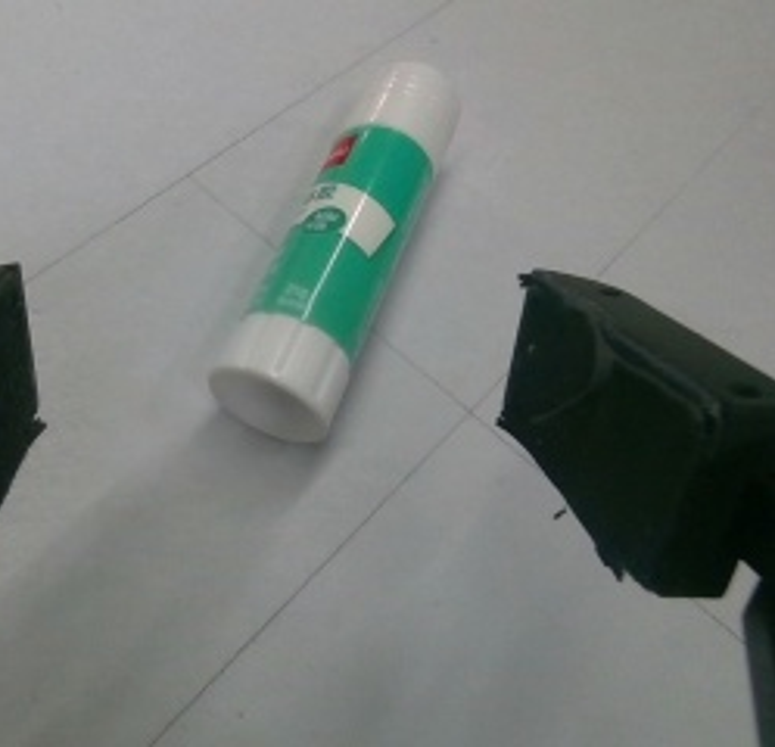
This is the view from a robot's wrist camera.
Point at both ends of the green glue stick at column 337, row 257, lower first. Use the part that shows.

column 261, row 430 and column 423, row 63

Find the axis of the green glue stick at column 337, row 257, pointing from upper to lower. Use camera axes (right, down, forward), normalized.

(-0.29, 0.81, -0.51)

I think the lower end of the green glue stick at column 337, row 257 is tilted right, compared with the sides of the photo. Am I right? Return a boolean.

False

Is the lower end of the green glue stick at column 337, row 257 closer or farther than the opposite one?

Closer

